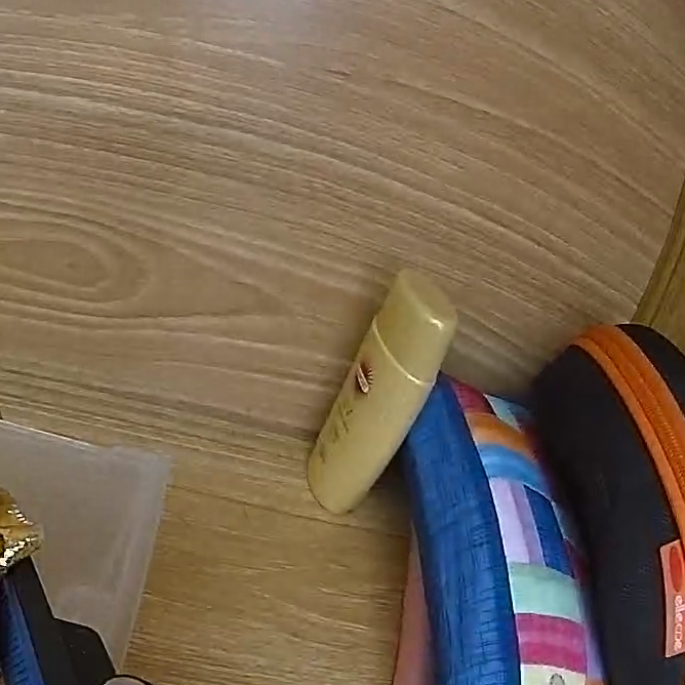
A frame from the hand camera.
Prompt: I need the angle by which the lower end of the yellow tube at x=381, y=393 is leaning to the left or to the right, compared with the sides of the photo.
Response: To the left by 27 deg.

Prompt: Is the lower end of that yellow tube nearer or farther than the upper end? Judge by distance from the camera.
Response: Farther.

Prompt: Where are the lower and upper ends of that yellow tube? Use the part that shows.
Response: x=318, y=505 and x=434, y=276

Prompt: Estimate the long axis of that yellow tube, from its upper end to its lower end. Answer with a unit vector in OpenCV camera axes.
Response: [-0.39, 0.81, 0.45]

